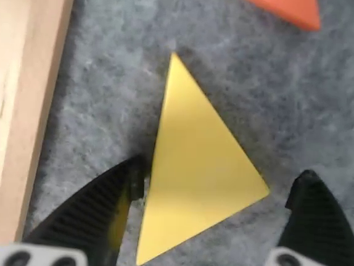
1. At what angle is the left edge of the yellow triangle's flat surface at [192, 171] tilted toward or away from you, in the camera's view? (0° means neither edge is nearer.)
3 deg toward
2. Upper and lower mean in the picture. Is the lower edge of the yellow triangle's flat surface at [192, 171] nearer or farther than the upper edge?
farther
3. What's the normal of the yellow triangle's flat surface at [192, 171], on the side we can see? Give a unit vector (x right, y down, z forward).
x=0.00, y=0.36, z=-0.93
